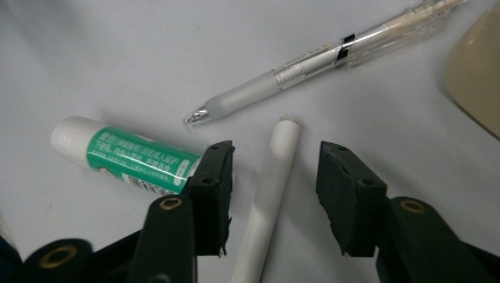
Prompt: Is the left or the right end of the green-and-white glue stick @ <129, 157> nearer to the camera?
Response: right

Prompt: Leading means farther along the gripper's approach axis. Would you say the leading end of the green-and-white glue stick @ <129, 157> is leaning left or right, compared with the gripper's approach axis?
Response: left

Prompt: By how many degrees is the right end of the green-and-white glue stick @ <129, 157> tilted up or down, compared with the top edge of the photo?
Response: down by 19°

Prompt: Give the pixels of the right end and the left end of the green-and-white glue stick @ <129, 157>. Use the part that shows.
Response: <193, 179> and <52, 131>

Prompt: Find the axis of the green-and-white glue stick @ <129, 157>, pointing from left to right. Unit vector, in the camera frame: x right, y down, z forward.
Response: [0.93, 0.26, -0.25]

